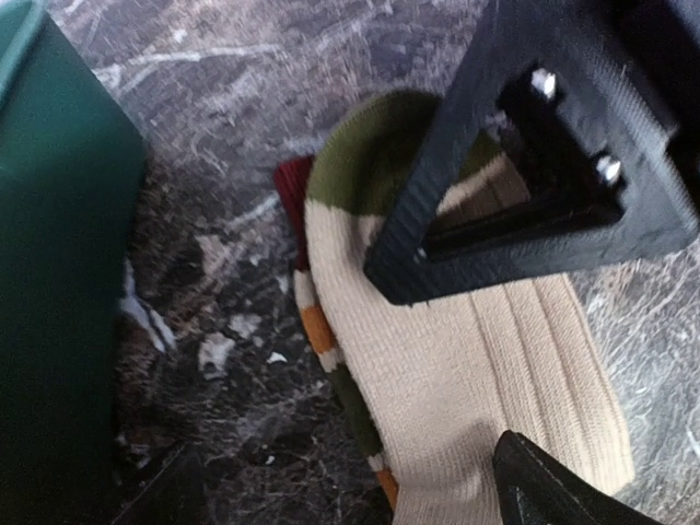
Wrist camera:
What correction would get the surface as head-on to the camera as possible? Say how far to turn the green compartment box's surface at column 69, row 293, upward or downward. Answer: turn it up by 7°
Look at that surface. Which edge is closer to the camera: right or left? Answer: left
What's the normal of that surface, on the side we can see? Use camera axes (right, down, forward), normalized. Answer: (1.00, 0.05, 0.03)
